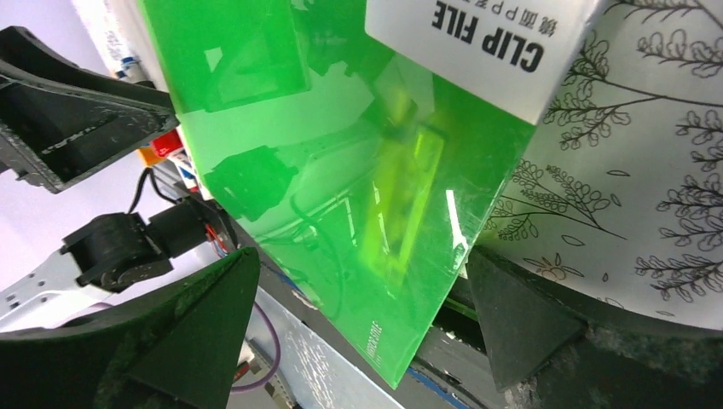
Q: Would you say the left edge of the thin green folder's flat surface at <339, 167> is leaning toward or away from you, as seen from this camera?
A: Away.
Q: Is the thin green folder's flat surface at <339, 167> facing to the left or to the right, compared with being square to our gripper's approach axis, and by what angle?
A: Left by 45 degrees.
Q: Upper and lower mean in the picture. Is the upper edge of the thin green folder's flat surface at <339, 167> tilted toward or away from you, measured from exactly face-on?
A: Toward.
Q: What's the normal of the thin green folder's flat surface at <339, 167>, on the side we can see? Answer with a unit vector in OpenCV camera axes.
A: [-0.71, 0.46, -0.54]
